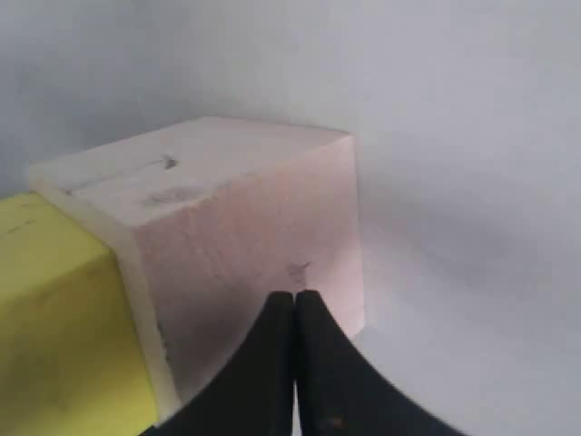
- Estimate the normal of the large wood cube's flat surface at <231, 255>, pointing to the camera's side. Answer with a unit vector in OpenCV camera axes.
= x=0.70, y=0.24, z=-0.67
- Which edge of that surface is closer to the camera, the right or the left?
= left
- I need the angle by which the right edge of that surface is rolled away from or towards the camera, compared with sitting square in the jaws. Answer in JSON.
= {"direction": "away", "degrees": 43}
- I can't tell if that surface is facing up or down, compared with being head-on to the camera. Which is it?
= down
